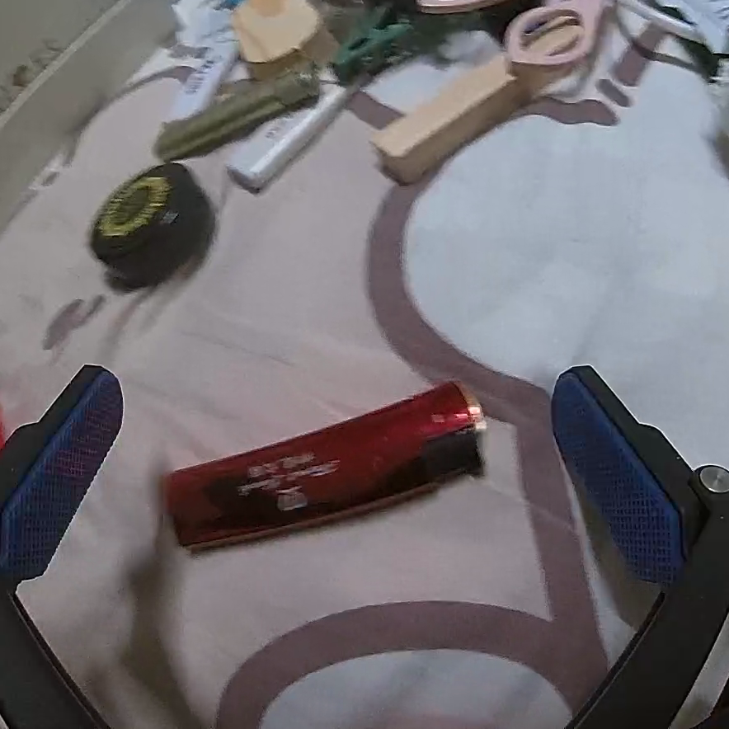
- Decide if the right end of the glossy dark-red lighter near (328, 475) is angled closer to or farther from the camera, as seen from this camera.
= closer
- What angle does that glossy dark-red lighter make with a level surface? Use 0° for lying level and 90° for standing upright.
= 0 deg
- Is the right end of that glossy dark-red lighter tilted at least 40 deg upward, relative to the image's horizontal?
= nope
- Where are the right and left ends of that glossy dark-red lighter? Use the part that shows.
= (485, 416) and (167, 518)
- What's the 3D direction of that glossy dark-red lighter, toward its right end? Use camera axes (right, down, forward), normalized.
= [0.92, -0.37, -0.14]
